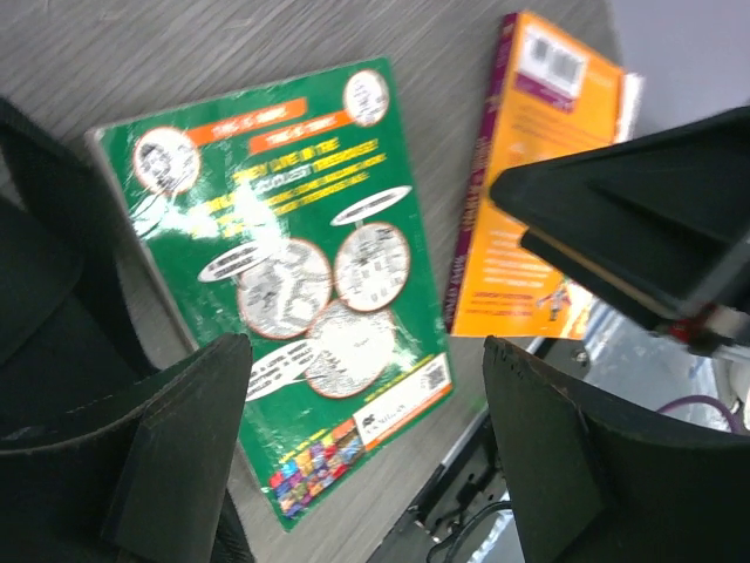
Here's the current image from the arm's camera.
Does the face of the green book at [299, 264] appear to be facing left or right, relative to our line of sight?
Right
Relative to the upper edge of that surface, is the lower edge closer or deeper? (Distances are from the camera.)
Deeper
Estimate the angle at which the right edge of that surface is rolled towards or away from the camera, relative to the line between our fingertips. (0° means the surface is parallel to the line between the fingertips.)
Away by 37 deg
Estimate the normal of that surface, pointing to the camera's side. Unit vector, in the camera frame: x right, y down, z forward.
[0.61, 0.22, -0.76]
